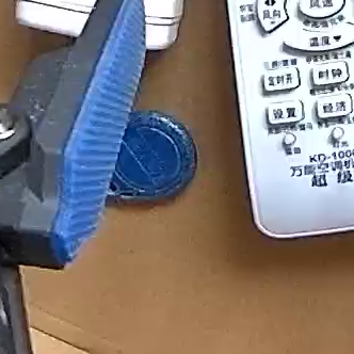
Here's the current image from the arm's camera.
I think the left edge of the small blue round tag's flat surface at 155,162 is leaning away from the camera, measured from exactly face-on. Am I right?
yes
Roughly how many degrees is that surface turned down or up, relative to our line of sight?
17° down
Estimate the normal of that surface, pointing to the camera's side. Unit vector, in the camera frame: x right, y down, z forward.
(-0.15, 0.31, -0.94)
